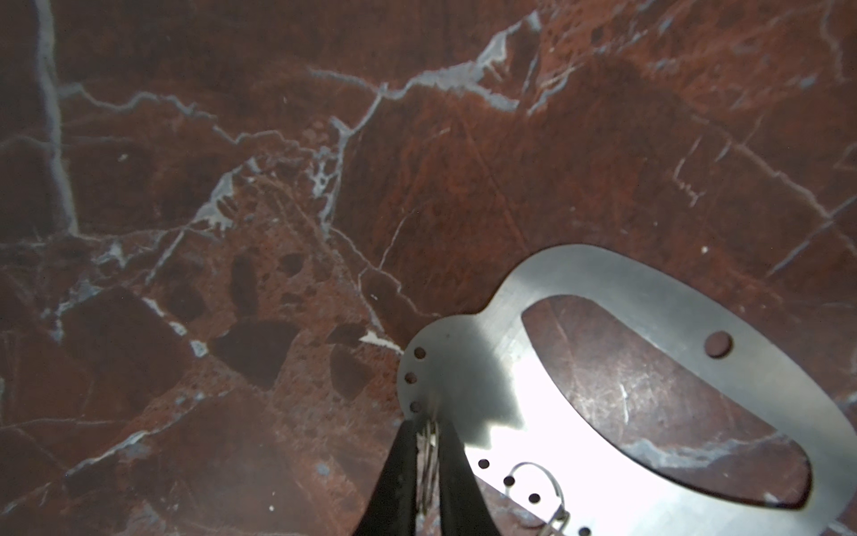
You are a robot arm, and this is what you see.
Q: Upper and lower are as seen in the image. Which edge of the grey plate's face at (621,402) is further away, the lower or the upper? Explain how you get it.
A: Normal (right, down, forward): [-0.08, 0.15, -0.99]
Result: lower
